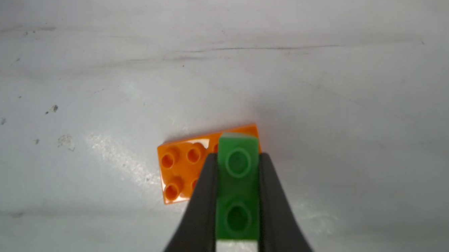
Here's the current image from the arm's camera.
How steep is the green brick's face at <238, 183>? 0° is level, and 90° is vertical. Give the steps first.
Normal (right, down, forward): [-0.11, -0.01, -0.99]
Up: [-0.12, 0.16, -0.98]
Result: 9 deg

